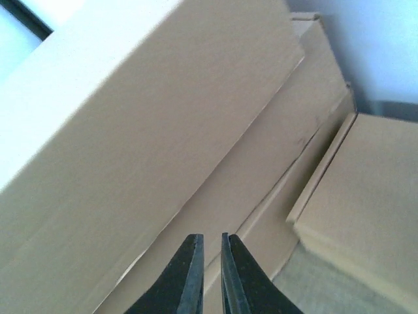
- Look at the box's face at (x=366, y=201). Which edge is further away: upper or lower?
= Upper
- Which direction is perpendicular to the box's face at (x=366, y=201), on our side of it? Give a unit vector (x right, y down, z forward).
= [-0.51, -0.50, -0.69]
